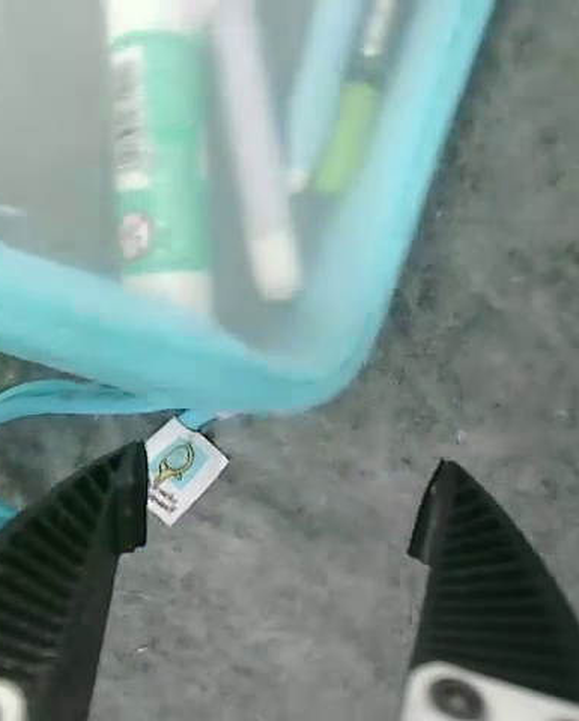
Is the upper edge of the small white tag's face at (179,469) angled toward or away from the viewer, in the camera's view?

Toward the viewer

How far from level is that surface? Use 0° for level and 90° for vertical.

1 deg

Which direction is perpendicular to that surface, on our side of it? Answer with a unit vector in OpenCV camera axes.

x=0.13, y=0.28, z=-0.95

